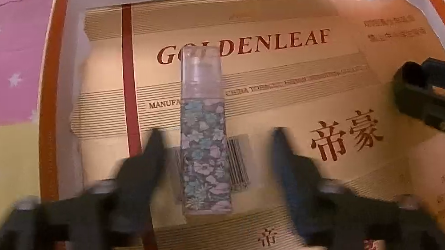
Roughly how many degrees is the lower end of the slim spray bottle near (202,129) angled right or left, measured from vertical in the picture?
2° right
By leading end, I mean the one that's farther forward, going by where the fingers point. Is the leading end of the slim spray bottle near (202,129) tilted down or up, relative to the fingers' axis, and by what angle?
40° up
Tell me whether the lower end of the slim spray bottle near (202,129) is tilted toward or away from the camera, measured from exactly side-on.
toward
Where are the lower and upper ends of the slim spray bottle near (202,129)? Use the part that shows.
(206,214) and (200,44)
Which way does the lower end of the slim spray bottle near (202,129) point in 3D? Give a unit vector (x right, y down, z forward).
x=0.06, y=0.93, z=-0.37
